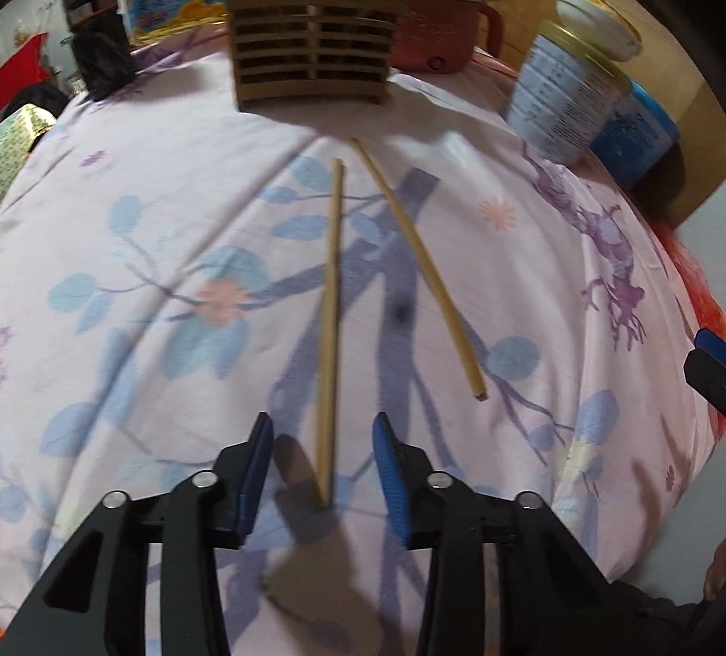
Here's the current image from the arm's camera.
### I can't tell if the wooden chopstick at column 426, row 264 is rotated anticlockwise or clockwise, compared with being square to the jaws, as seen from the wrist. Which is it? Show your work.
Ends: upper column 352, row 138; lower column 483, row 400
Axis, lower to upper (right, down, forward): [-0.33, -0.90, 0.30]
Fingers: [-0.13, -0.22, 0.97]
Result: anticlockwise

